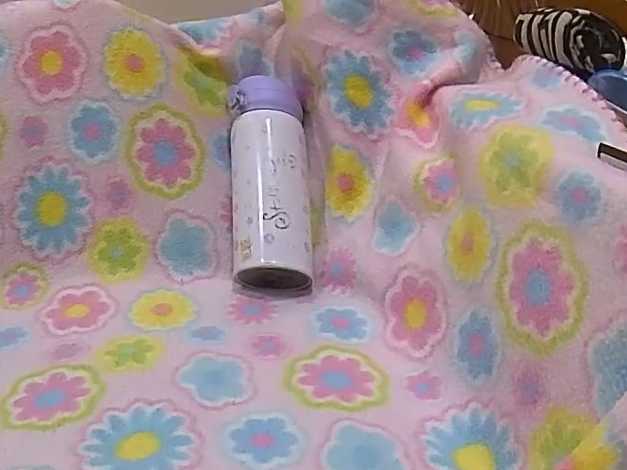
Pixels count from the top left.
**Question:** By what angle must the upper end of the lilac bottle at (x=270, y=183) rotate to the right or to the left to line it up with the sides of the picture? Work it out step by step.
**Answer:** Ends: upper (x=265, y=74); lower (x=271, y=294)
Result: Turn it right by 1 degree

